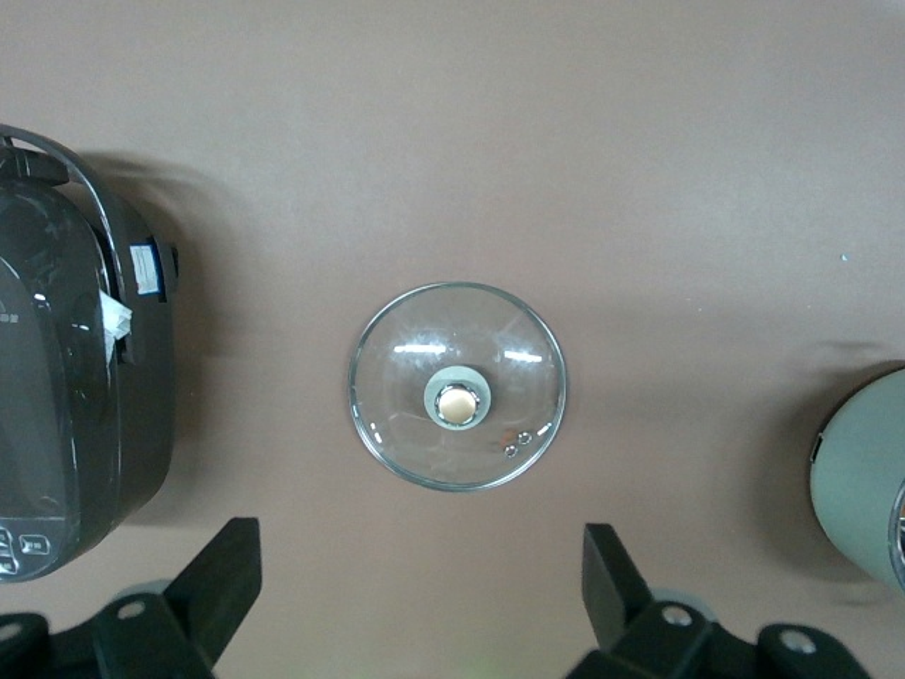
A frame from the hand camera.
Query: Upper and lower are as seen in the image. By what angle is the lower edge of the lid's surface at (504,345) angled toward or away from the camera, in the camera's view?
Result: Away by 10°
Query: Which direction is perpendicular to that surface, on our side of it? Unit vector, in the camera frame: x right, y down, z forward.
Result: (-0.03, 0.16, -0.99)
